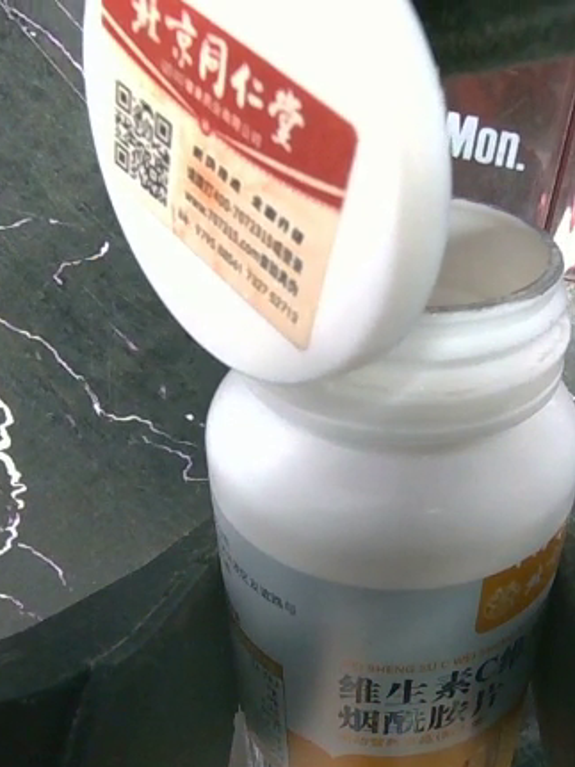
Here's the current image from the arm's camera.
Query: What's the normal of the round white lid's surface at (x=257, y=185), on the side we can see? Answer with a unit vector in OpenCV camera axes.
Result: [-0.69, 0.41, -0.60]
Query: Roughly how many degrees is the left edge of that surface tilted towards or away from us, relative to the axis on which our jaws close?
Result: 37° away
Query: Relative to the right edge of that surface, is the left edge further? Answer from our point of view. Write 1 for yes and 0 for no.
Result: 1
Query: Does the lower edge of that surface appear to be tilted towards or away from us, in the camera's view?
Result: away
